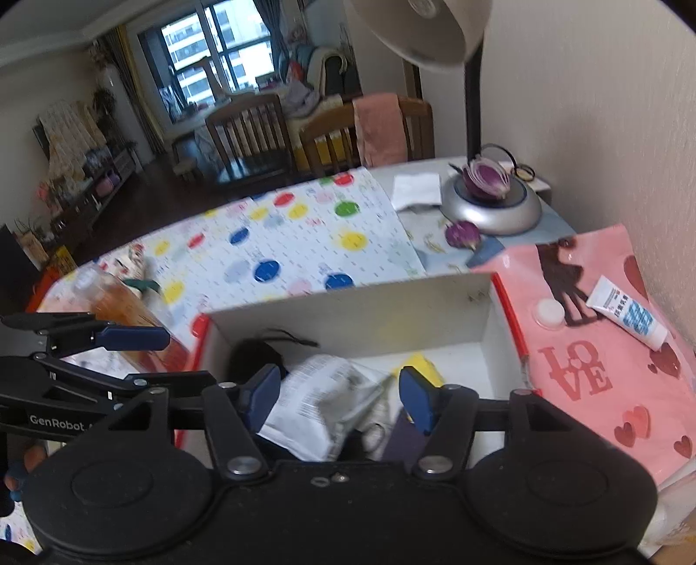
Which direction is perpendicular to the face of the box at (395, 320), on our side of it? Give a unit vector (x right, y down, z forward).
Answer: (0.00, 0.67, -0.74)
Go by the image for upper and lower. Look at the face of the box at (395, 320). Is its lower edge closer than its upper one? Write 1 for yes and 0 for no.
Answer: 0
